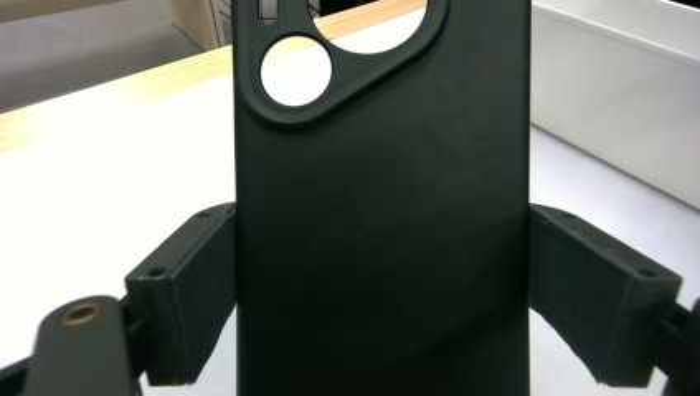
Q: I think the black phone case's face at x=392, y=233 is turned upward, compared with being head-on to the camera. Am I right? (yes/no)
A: No.
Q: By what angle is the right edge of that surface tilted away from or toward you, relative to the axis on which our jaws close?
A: 1 degree toward me.
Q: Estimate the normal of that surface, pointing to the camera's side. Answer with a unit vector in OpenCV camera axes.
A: [-0.02, 0.09, -1.00]
